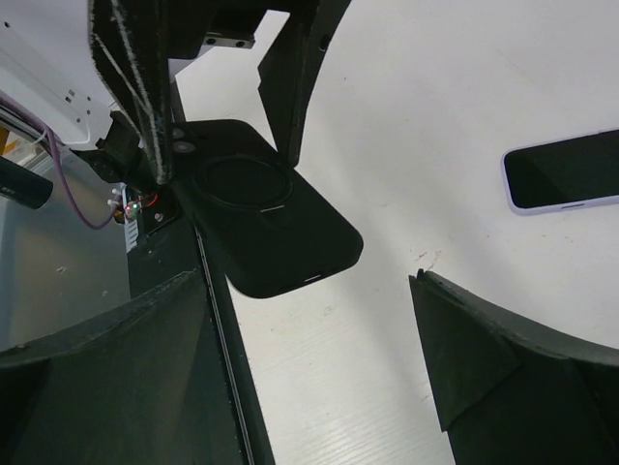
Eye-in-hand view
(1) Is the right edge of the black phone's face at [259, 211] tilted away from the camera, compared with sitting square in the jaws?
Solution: yes
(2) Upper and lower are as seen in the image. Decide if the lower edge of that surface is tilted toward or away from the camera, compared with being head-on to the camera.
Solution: toward the camera
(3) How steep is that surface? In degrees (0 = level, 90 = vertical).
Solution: 40 deg
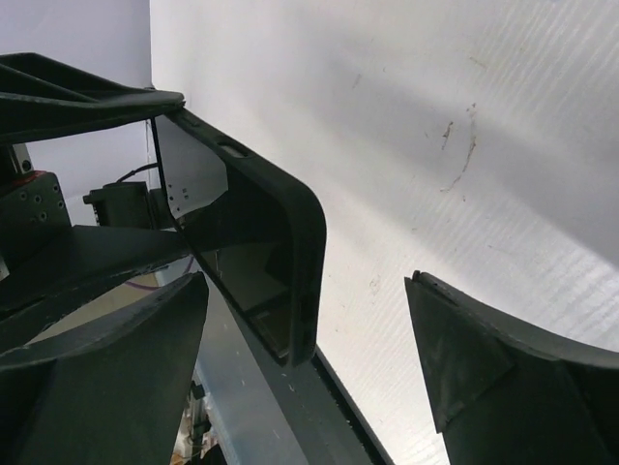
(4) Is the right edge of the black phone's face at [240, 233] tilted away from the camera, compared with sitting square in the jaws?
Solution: no
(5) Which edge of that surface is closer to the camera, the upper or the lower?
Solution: the upper edge
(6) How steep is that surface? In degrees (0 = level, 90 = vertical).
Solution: 5 deg
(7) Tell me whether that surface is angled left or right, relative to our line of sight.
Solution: left
